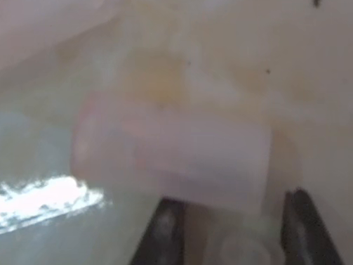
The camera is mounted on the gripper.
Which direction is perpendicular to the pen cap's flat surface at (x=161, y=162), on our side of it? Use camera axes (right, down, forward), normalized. [-0.22, 0.30, -0.93]
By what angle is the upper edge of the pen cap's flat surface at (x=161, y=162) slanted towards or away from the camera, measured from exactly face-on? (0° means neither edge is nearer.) 21 degrees towards the camera
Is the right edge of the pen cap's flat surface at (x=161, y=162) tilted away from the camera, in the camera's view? no
